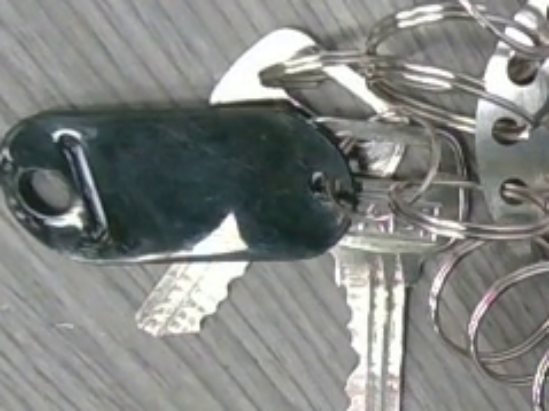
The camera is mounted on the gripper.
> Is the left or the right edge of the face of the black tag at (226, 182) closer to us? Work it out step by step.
Normal (right, down, forward): (-0.29, 0.27, -0.92)
Result: Right.
